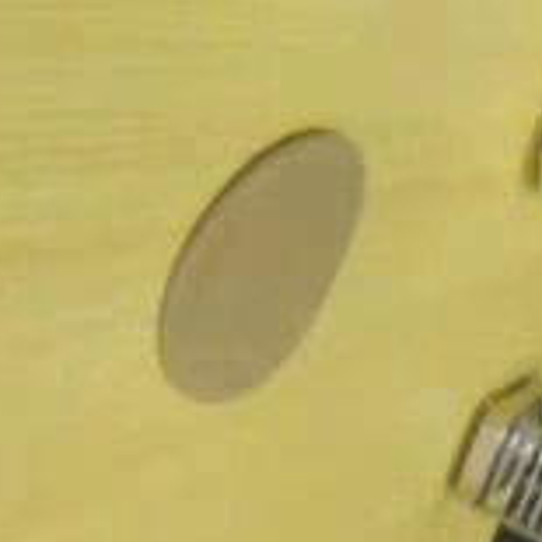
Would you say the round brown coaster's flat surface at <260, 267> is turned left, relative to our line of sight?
nope
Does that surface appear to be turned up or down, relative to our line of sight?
down
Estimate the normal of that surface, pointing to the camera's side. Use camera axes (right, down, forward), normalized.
[0.73, 0.48, -0.48]
